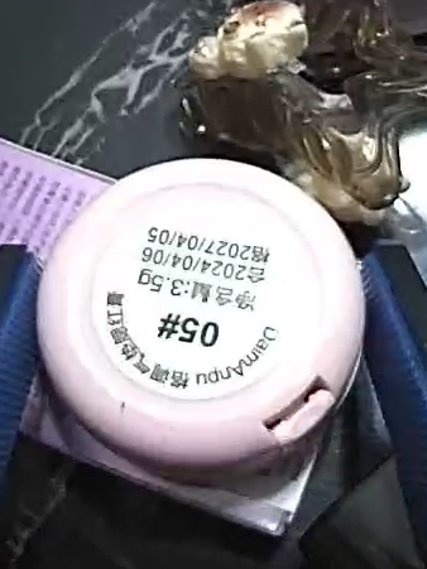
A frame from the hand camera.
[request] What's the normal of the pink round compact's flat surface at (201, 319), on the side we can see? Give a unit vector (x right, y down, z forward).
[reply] [-0.07, -0.34, -0.94]
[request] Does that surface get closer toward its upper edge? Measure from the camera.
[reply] No.
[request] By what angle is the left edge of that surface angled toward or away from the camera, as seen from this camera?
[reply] 5° away from the camera.
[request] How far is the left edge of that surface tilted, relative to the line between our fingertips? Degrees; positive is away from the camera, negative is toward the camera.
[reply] 5
